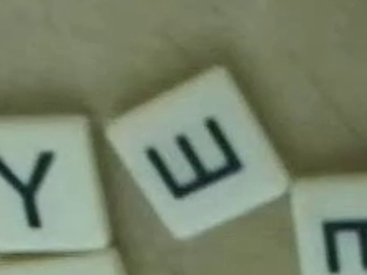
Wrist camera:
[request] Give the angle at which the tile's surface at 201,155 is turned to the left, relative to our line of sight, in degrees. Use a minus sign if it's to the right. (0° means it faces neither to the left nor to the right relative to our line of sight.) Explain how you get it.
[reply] Normal (right, down, forward): (-0.22, 0.33, -0.92)
Result: 13
